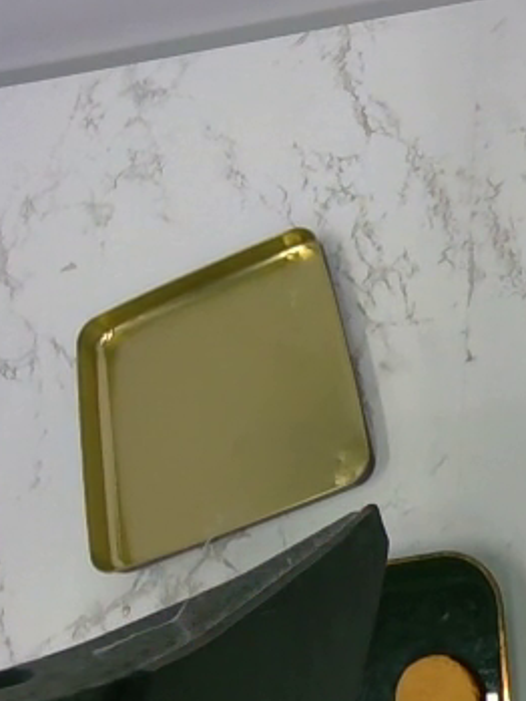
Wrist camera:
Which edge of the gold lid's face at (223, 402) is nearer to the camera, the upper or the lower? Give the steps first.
Normal (right, down, forward): (-0.55, -0.37, -0.75)
Result: the lower edge
